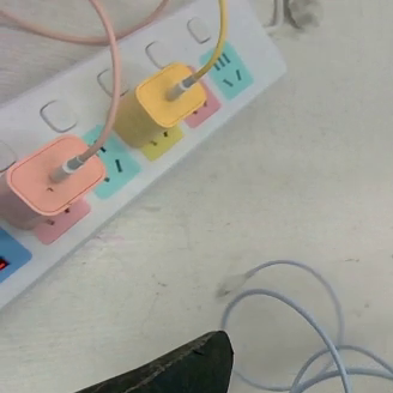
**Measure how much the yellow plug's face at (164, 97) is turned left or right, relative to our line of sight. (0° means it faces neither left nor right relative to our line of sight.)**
29 deg right

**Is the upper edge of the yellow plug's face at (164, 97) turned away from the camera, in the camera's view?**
Yep

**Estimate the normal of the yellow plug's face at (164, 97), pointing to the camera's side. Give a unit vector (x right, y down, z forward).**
[0.50, -0.17, -0.85]

